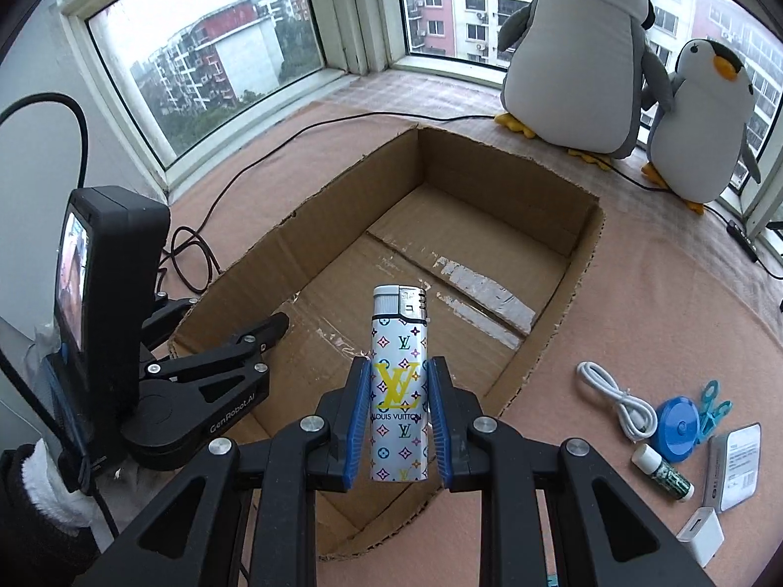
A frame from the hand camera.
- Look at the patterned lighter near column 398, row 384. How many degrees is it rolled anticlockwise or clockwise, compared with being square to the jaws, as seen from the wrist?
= 1° anticlockwise.
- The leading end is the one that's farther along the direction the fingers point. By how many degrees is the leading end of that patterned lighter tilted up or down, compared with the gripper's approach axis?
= 52° up.
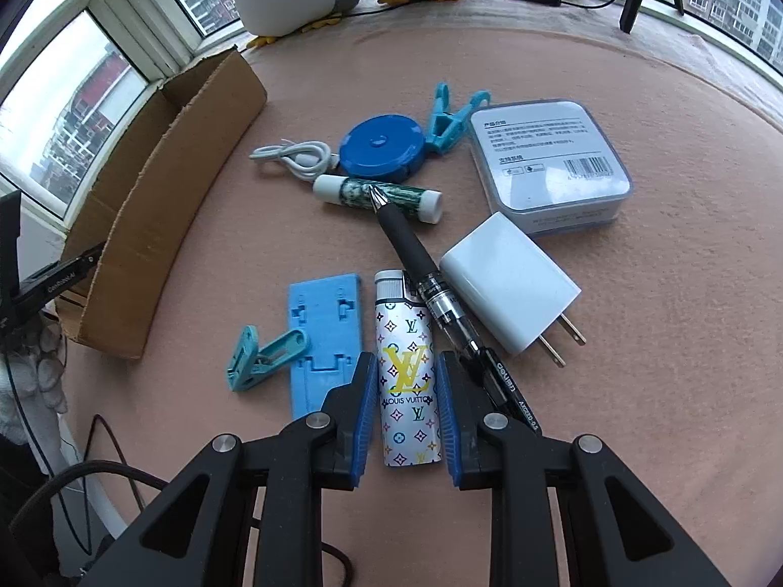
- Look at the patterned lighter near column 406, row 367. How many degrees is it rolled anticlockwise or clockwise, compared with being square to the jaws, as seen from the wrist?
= 6° anticlockwise.
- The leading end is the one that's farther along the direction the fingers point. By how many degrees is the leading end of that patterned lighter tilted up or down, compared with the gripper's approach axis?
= 57° up.
